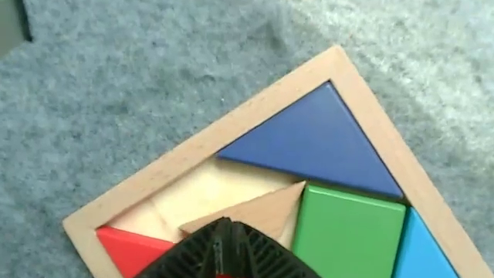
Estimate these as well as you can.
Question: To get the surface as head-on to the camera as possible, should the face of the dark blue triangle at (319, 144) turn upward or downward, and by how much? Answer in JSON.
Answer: {"turn": "down", "degrees": 4}

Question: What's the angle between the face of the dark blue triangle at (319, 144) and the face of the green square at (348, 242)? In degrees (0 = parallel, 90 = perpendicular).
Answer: 1°

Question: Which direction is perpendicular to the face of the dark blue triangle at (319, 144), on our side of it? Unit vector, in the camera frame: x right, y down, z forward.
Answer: [-0.11, -0.08, -0.99]

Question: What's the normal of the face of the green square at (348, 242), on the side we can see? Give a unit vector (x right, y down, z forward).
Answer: [-0.09, -0.07, -0.99]

